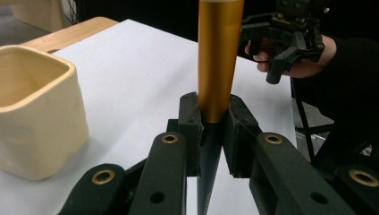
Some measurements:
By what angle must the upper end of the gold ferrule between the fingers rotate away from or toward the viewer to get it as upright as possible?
Turn it 6° toward the viewer
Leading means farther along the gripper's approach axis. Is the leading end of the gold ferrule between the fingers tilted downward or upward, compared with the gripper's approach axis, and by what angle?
74° down
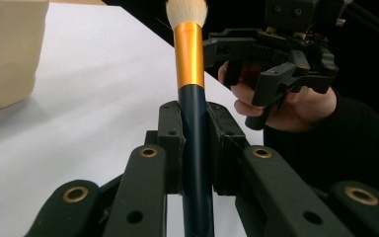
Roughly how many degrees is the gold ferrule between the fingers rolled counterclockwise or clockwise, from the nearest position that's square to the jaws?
3° CCW
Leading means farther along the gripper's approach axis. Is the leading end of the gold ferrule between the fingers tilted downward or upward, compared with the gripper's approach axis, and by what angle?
61° up
